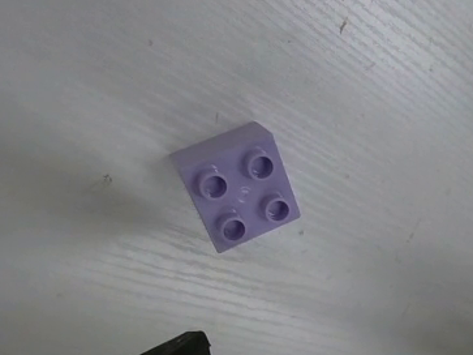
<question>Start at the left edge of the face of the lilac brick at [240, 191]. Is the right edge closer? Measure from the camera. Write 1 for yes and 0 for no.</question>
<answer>0</answer>
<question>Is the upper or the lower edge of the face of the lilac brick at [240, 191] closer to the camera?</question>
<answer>upper</answer>
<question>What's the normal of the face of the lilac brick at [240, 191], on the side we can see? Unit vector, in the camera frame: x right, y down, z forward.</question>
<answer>[0.21, 0.23, -0.95]</answer>
